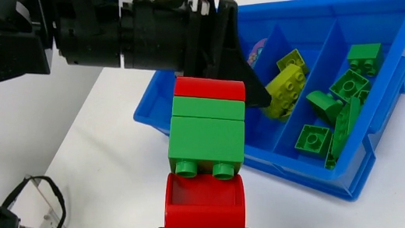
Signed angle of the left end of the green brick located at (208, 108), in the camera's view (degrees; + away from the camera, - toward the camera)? -1
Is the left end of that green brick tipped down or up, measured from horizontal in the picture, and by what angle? 5° up.
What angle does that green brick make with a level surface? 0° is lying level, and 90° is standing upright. 39°.
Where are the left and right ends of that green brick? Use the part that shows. (172, 105) and (244, 111)
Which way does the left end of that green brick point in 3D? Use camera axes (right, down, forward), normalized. x=-1.00, y=-0.08, z=0.01
